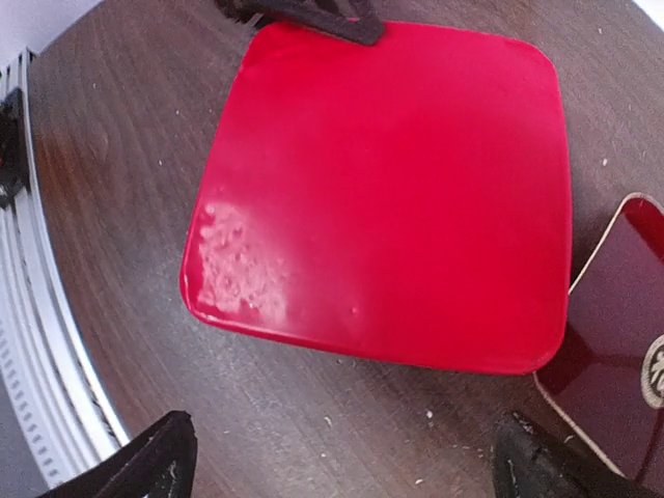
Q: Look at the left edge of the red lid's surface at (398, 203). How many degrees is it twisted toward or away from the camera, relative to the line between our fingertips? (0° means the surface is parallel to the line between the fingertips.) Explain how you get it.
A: Normal (right, down, forward): (-0.13, -0.20, -0.97)
Line between the fingertips: (1.00, -0.02, -0.03)
Result: Away from the camera by 5 degrees
